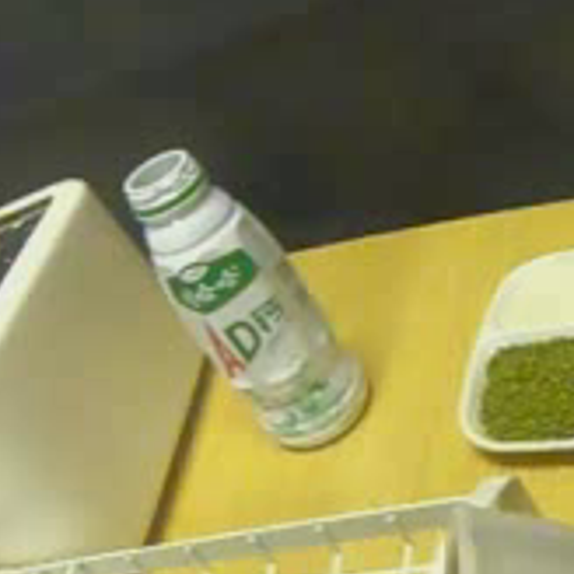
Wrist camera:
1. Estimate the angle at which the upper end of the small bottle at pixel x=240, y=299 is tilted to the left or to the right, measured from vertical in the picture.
To the left by 35 degrees.
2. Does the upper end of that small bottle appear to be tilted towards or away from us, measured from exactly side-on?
Towards us.
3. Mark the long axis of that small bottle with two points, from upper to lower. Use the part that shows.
x=146, y=161 and x=339, y=437
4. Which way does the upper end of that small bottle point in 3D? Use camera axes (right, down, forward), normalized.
(-0.47, -0.77, -0.43)
